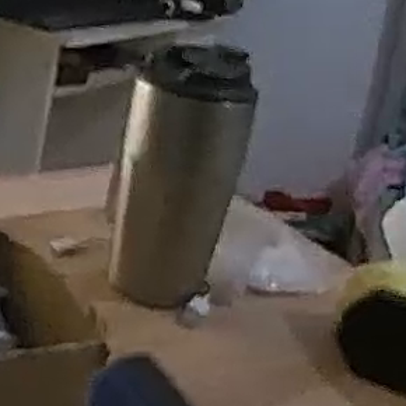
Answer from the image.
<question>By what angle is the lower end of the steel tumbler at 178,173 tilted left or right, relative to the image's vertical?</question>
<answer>left by 11°</answer>
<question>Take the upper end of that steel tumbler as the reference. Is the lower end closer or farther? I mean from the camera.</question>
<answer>farther</answer>
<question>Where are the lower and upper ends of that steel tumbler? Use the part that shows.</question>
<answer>149,306 and 200,40</answer>
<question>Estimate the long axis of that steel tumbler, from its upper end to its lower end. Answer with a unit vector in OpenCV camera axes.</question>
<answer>(-0.20, 0.91, 0.36)</answer>
